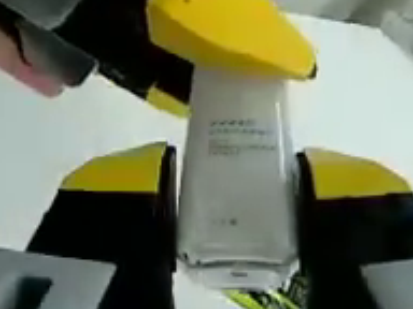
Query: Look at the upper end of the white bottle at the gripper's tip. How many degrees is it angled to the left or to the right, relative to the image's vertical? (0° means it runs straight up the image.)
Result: 1 degree left
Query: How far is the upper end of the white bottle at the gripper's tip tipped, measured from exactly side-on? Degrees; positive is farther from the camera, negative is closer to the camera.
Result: 25
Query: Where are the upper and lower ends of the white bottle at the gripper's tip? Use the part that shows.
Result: (235, 66) and (238, 291)
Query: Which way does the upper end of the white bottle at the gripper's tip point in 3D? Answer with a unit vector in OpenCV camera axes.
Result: x=0.03, y=-0.89, z=0.45
